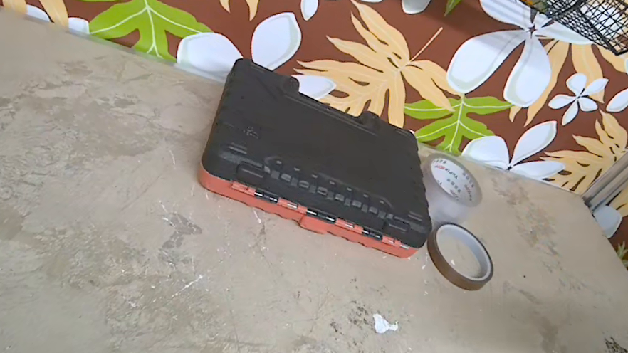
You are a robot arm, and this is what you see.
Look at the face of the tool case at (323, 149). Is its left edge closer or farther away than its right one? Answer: Closer
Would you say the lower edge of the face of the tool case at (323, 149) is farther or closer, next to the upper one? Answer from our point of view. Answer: Closer
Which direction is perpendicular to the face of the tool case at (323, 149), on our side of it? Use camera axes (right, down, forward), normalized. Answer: [0.40, -0.68, -0.61]
